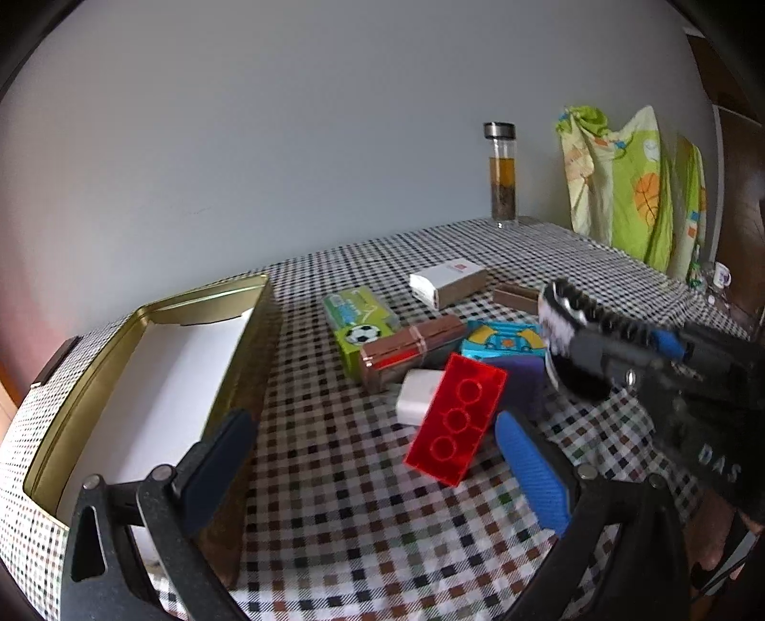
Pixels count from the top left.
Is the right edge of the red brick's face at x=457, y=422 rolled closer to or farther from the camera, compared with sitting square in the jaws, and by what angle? 19° closer to the camera
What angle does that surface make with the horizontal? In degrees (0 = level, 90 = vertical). 42°
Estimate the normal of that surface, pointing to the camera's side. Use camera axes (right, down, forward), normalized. x=-0.28, y=-0.30, z=-0.91
